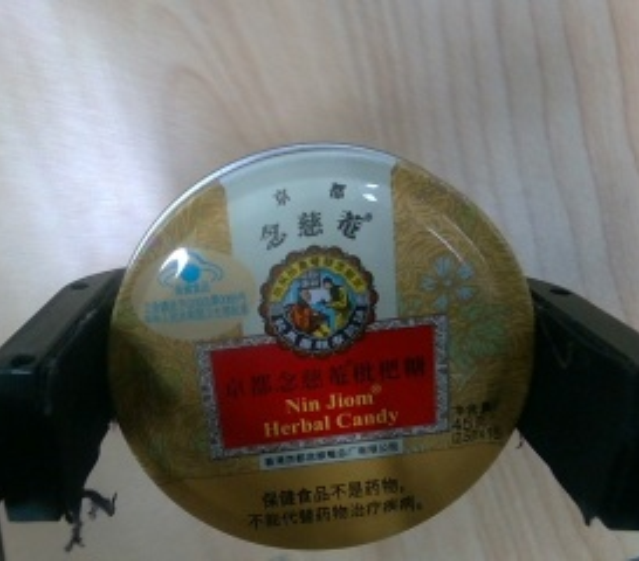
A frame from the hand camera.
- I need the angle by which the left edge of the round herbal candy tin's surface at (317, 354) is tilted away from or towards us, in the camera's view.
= Towards by 9°
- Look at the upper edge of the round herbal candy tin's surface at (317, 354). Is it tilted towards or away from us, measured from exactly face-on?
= Towards
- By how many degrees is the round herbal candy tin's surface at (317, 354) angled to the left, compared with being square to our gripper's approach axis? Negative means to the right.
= -2
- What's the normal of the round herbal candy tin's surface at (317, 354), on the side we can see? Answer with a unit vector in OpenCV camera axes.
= (0.15, 0.22, -0.96)
